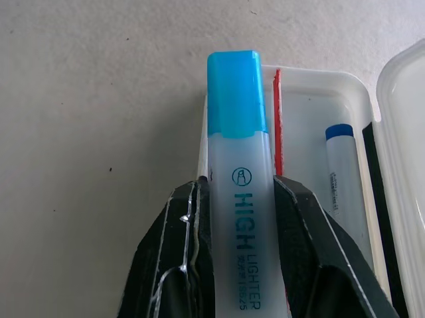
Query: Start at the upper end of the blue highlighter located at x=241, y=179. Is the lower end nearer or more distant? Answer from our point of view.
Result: Nearer
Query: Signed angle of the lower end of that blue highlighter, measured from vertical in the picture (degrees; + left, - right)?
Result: -3
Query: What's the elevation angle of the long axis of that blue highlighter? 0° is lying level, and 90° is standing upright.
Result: 5 degrees
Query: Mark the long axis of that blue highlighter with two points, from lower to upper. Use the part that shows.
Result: x=249, y=317 and x=233, y=50
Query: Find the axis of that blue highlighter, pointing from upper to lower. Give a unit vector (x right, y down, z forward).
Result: (0.03, 0.96, -0.28)
